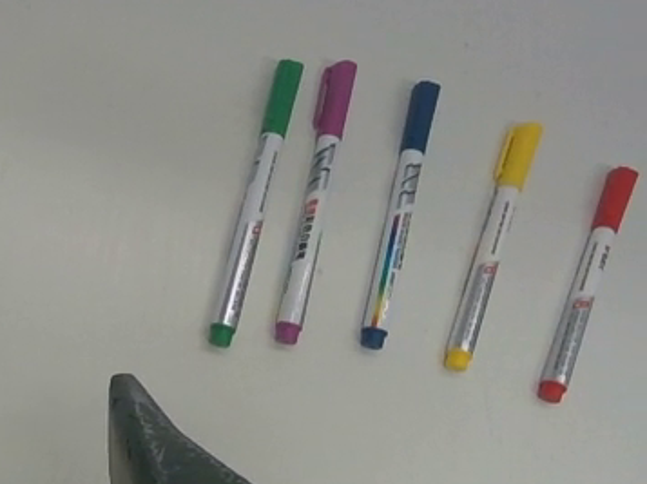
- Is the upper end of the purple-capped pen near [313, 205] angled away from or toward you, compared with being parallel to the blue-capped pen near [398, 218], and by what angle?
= 0 degrees
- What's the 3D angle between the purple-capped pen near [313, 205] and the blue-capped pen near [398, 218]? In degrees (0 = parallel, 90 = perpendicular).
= 2 degrees
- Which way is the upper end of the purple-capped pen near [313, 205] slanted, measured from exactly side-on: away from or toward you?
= away
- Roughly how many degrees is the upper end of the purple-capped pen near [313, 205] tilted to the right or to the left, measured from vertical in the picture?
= right by 11 degrees
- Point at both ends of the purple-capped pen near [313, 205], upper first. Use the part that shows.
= [341, 60] and [286, 344]
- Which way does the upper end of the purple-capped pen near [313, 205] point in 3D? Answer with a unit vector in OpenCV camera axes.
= (0.16, -0.92, 0.36)
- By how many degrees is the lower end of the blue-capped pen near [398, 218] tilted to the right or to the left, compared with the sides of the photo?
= left by 12 degrees
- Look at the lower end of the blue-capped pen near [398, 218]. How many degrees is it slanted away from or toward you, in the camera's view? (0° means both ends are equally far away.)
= toward by 25 degrees
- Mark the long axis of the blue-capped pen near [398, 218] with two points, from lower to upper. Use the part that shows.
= [370, 348] and [426, 81]
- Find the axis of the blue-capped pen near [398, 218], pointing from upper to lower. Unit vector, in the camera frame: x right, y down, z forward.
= (-0.20, 0.91, -0.36)
